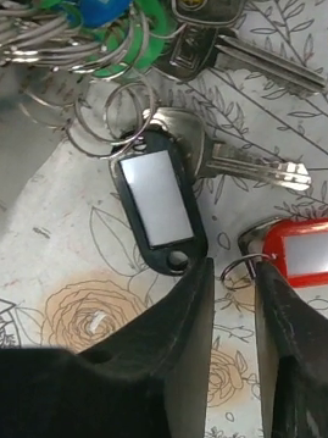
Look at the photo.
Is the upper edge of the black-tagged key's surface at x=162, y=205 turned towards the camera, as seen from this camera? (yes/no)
Yes
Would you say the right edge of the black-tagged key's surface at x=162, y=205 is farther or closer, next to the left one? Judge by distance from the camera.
Closer
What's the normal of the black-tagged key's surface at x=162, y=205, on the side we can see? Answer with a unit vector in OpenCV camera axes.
(-0.13, 0.42, -0.90)
